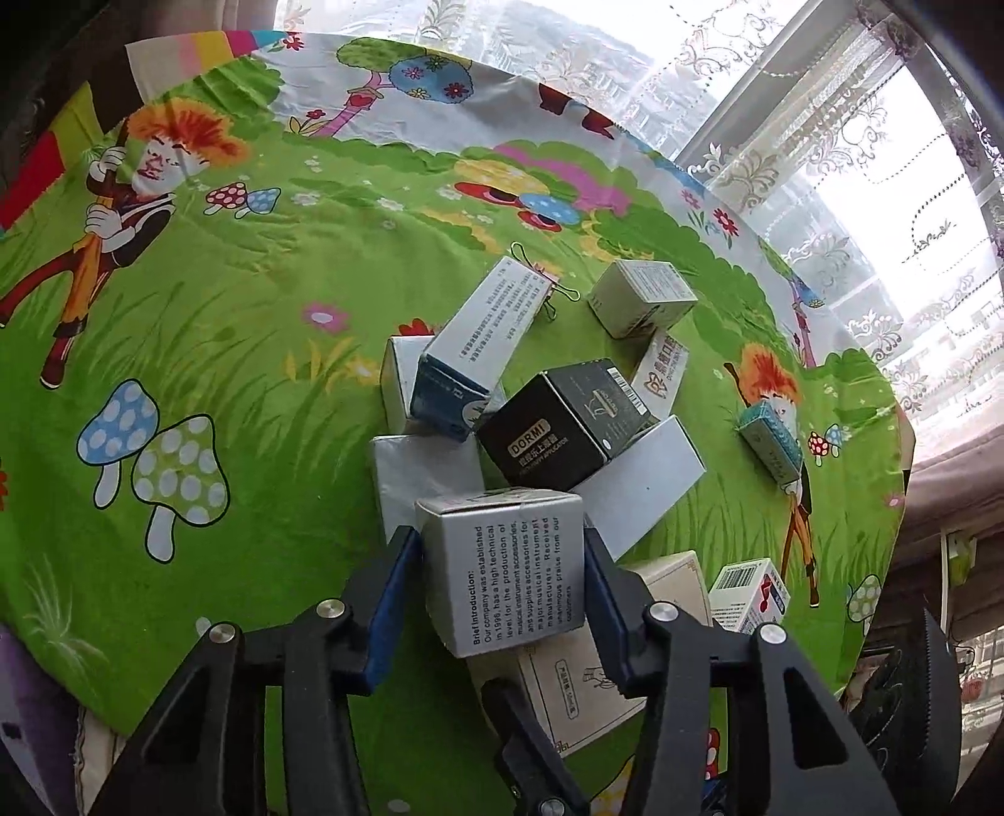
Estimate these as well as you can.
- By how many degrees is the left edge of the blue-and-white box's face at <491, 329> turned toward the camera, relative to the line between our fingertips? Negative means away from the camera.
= 20
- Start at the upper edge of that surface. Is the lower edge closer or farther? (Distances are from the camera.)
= closer
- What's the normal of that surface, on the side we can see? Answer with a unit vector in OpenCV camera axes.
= x=0.38, y=-0.48, z=-0.79
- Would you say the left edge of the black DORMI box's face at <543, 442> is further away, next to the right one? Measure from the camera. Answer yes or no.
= yes
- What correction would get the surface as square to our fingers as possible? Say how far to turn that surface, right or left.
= turn it 31 deg right
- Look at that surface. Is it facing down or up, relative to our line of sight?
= down
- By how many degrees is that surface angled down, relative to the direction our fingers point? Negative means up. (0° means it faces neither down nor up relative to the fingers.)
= 3
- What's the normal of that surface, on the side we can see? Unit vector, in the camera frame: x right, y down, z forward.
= x=-0.49, y=0.20, z=-0.85
